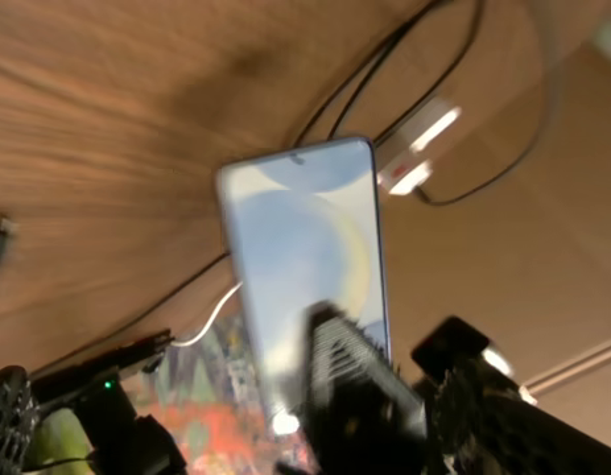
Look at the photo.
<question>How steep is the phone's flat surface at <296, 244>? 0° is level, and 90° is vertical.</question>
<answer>52°</answer>
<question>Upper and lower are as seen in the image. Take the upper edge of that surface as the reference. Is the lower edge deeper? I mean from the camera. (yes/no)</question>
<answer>yes</answer>
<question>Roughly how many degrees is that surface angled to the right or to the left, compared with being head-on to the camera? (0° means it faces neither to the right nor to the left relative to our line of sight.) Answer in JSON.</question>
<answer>{"direction": "right", "degrees": 21}</answer>
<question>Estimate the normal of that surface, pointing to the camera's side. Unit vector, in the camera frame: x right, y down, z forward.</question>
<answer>[0.37, 0.30, -0.88]</answer>
